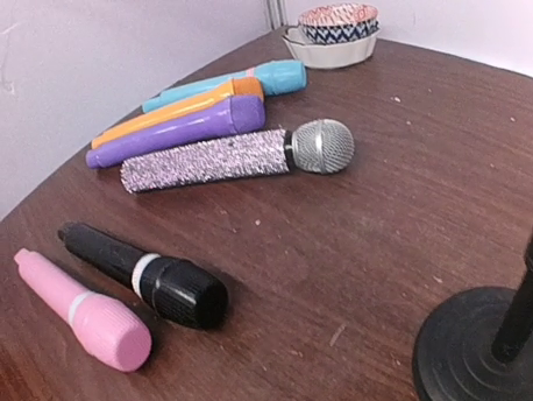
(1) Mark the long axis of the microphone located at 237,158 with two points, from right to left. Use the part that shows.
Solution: 354,144 and 121,179
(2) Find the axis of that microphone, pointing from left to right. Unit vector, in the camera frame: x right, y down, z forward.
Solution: (0.94, -0.09, -0.33)
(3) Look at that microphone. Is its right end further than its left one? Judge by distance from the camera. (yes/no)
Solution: No.
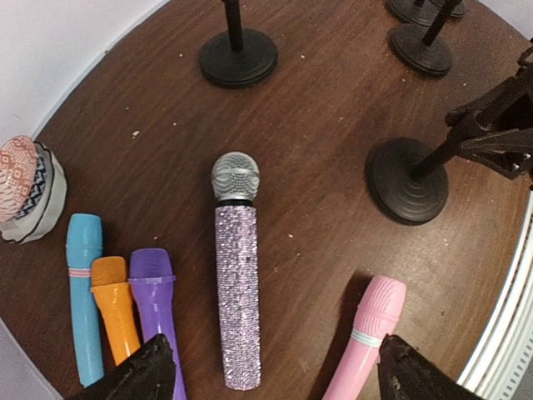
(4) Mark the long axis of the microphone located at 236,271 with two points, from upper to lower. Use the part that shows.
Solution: 235,152 and 242,389
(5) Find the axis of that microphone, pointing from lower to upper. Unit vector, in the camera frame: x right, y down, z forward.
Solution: (-0.03, -0.98, 0.20)
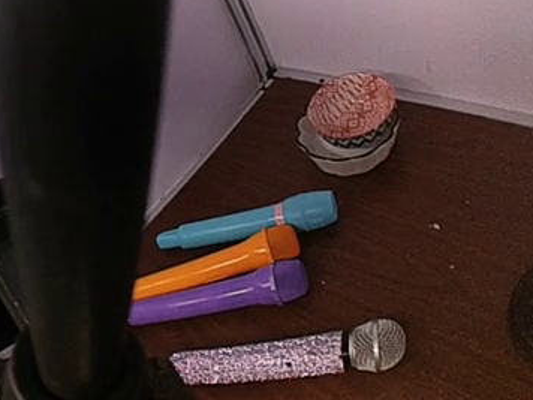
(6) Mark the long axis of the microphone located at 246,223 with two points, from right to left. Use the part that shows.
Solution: 336,201 and 156,243
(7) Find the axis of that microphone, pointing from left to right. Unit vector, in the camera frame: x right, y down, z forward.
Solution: (0.93, -0.22, -0.29)
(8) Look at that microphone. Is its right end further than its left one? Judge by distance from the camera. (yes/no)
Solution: No.
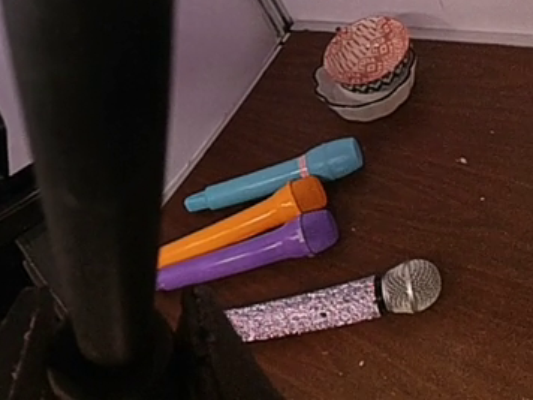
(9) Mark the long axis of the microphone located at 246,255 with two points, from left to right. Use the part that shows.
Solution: 156,281 and 335,224
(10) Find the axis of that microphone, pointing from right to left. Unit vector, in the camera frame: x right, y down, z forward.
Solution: (-0.87, 0.33, 0.38)
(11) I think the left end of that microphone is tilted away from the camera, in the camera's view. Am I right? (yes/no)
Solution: Yes.
